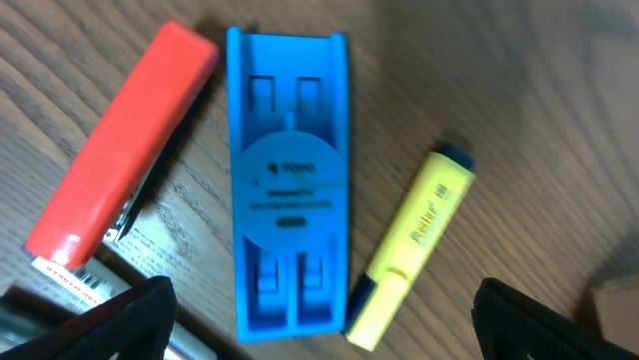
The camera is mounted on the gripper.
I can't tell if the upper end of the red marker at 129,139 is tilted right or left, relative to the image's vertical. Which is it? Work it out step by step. Ends: upper 197,31; lower 52,262
Result: Right
